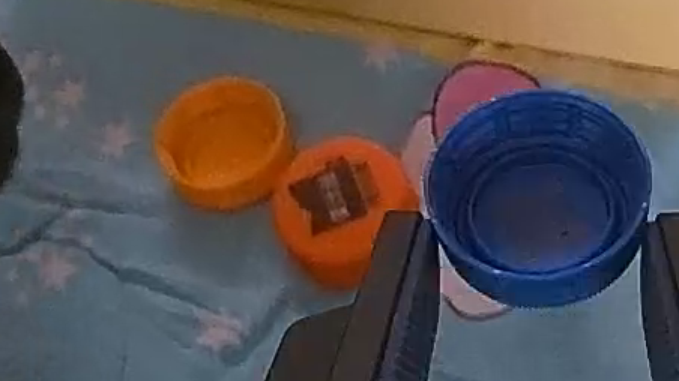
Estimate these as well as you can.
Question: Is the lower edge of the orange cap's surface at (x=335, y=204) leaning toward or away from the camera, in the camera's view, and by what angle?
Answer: Toward by 29 degrees.

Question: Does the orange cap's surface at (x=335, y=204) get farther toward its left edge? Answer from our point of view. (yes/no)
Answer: Yes.

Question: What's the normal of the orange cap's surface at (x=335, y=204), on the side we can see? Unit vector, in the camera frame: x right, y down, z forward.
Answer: x=-0.25, y=-0.48, z=-0.84

